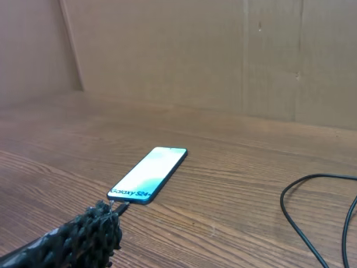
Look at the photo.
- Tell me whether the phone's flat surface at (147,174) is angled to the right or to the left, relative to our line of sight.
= Left
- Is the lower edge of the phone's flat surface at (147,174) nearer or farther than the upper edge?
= Nearer
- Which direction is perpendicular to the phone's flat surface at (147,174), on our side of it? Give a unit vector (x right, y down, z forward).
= (-0.17, -0.89, -0.42)
